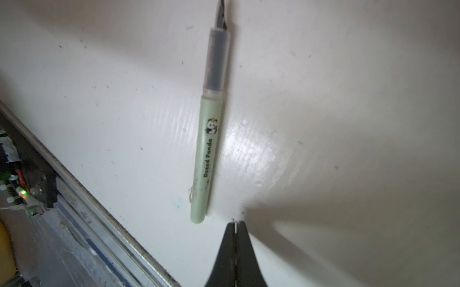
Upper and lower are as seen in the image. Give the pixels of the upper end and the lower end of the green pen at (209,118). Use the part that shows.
(224,0) and (197,223)
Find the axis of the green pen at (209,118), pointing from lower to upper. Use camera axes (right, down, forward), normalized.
(0.17, -0.92, -0.35)
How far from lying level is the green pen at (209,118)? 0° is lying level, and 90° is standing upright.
0°
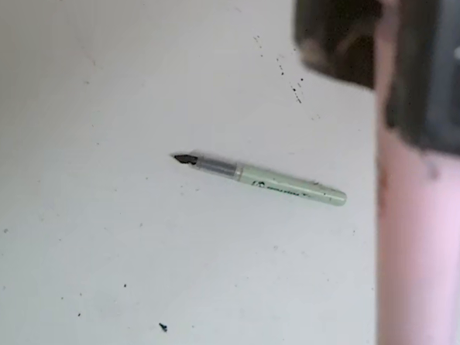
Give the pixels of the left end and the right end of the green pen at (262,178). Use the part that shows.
(172,155) and (346,199)
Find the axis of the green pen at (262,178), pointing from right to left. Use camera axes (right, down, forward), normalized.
(-0.96, -0.26, -0.12)
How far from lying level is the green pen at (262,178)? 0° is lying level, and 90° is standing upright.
0°
